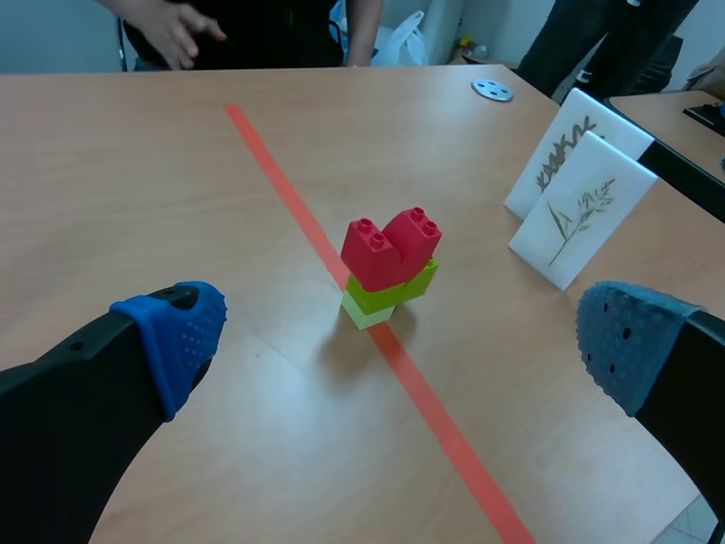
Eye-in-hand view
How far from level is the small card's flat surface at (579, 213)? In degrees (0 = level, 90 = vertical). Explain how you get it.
Normal (right, down, forward): [-0.73, 0.34, -0.59]
Up: [0.22, -0.67, -0.71]
Result: 88°
